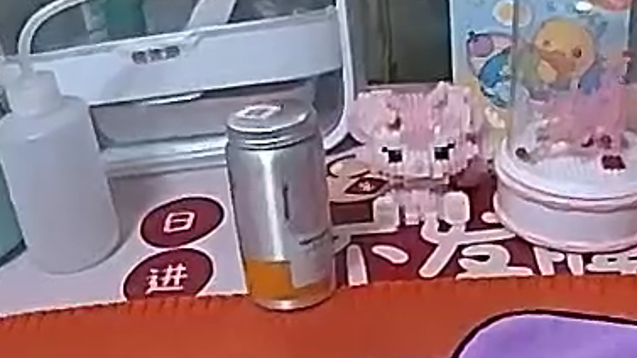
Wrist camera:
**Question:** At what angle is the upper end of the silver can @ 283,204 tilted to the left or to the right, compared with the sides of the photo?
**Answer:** to the left by 8 degrees

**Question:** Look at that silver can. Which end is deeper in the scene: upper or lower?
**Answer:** the lower end

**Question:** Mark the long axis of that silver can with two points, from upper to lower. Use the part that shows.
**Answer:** 268,101 and 297,308

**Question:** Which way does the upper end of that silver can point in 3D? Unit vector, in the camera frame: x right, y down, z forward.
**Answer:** [-0.11, -0.93, -0.36]

